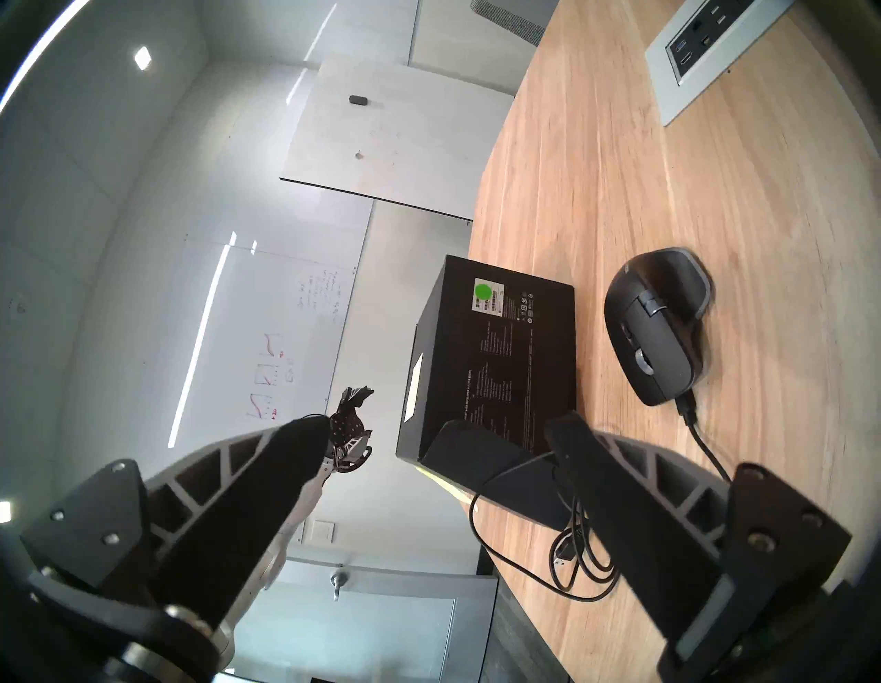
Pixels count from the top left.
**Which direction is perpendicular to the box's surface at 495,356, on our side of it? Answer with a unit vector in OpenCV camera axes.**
x=0.22, y=-0.31, z=-0.93

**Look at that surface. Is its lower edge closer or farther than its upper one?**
Closer

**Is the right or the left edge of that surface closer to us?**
The left edge

